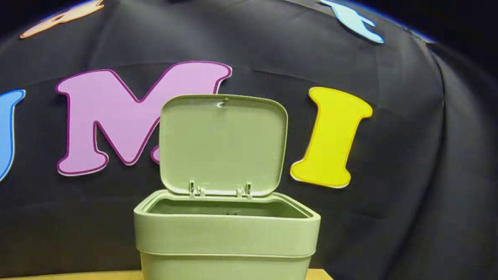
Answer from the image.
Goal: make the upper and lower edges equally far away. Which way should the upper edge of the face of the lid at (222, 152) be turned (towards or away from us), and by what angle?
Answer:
0°
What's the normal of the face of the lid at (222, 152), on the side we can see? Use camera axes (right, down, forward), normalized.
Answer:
x=0.18, y=-0.05, z=-0.98
